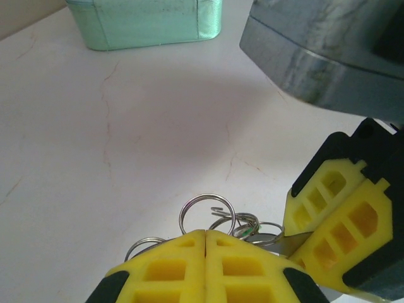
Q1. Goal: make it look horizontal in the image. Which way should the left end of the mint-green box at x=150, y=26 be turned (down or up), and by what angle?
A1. Turn it 2° up.

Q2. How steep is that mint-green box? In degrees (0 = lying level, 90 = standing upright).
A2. 4°.

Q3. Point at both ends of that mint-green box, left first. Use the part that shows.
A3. x=73, y=29 and x=221, y=24

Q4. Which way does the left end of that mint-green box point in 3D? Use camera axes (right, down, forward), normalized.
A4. x=-0.99, y=0.10, z=-0.13

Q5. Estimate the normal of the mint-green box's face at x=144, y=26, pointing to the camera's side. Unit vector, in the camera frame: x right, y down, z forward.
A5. x=0.15, y=0.82, z=-0.55

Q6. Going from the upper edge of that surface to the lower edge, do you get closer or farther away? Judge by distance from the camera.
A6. Farther away.

